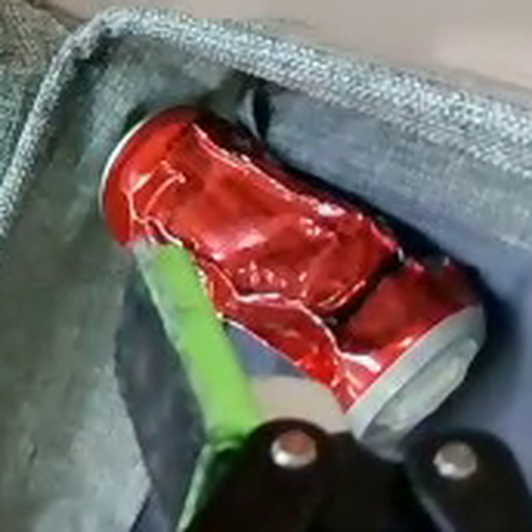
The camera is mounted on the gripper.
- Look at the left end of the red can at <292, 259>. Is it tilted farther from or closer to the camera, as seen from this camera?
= Farther from the camera.
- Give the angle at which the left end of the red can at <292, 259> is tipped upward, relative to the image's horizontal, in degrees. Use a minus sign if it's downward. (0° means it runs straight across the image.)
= 38
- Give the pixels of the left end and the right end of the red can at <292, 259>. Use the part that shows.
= <127, 132> and <455, 387>
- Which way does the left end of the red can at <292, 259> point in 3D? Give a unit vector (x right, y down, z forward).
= (-0.67, -0.53, 0.52)
